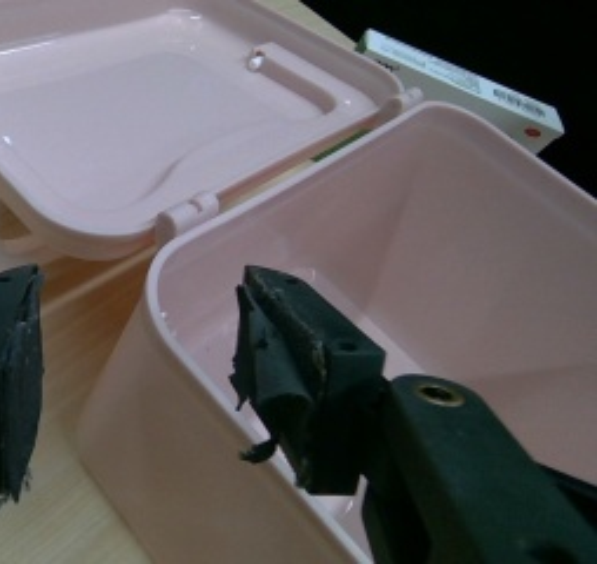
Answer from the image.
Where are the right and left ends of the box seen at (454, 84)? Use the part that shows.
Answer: (562, 133) and (360, 40)
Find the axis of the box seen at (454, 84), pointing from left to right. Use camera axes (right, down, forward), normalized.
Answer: [0.85, 0.44, 0.28]
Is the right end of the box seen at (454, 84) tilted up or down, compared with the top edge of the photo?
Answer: down
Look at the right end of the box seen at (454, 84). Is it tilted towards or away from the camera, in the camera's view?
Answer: away
